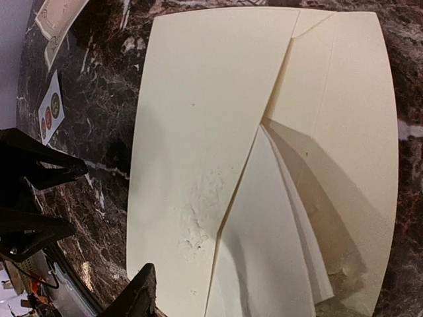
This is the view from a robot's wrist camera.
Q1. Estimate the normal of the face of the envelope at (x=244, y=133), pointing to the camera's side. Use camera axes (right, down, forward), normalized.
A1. [-0.52, 0.13, -0.84]

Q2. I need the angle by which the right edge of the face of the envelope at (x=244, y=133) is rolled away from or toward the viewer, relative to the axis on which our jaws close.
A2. 33 deg toward

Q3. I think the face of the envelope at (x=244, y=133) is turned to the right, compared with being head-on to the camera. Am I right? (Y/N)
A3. N

